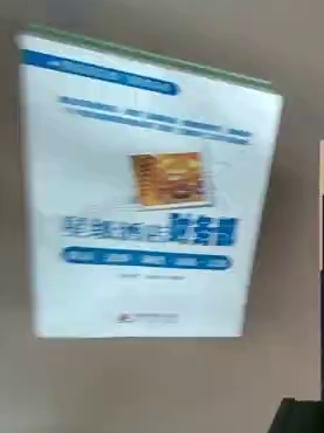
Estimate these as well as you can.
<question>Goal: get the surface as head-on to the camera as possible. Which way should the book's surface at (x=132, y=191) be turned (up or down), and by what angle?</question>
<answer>turn it up by 21°</answer>
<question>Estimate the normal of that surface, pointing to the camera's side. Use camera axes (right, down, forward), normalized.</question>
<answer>x=0.03, y=0.41, z=-0.91</answer>
